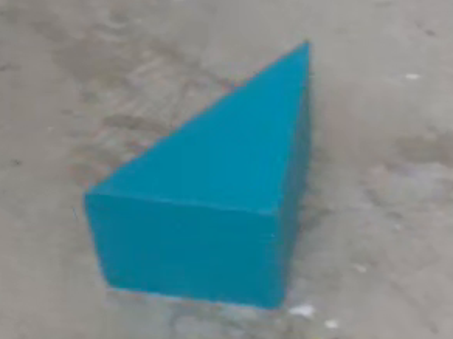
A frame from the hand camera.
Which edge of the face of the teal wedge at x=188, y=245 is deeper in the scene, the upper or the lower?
lower

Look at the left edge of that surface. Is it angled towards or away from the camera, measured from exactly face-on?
away

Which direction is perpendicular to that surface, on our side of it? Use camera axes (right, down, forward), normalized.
[-0.17, 0.75, -0.64]

